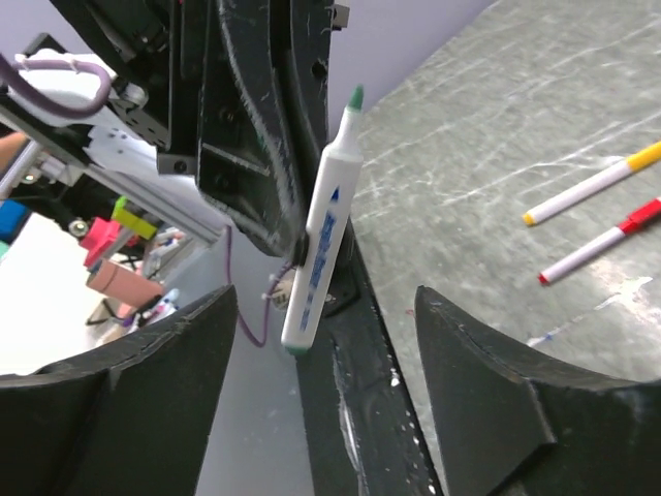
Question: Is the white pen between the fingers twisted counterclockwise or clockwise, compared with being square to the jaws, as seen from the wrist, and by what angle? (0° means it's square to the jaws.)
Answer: Clockwise by 14 degrees.

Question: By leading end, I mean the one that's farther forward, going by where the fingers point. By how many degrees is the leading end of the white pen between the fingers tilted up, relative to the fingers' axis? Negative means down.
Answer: 70

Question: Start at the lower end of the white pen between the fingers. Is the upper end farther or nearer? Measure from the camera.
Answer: Nearer.

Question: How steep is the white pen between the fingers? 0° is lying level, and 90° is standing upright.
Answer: 35 degrees.

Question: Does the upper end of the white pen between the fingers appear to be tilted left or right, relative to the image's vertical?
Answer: Right.

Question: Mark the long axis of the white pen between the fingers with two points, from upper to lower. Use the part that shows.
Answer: 361,86 and 295,354

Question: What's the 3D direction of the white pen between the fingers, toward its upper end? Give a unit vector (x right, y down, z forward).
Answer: [0.22, -0.84, -0.50]

